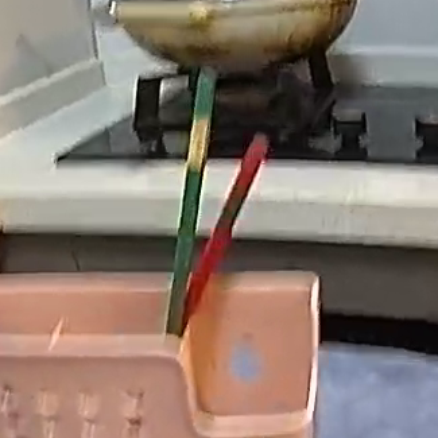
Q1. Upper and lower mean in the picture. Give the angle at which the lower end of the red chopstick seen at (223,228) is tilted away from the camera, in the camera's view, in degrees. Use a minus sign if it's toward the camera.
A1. 2

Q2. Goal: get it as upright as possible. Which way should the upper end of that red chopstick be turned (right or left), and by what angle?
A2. turn it 29 degrees left

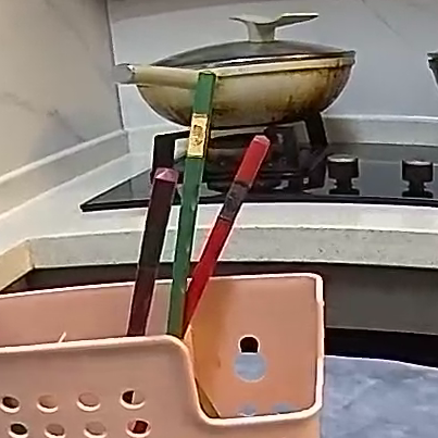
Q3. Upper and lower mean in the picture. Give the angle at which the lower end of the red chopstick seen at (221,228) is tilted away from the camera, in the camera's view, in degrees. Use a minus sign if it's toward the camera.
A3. 3

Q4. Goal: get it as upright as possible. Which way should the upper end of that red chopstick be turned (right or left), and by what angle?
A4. turn it 29 degrees left

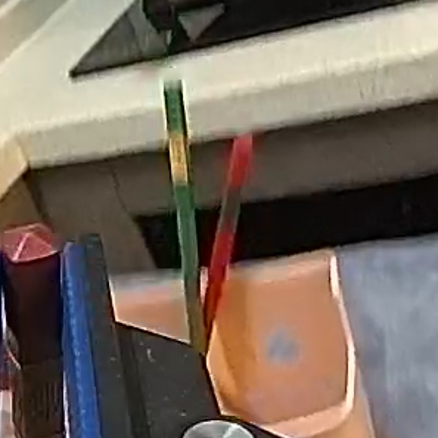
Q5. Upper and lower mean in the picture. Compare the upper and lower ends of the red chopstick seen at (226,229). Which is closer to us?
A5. the upper end

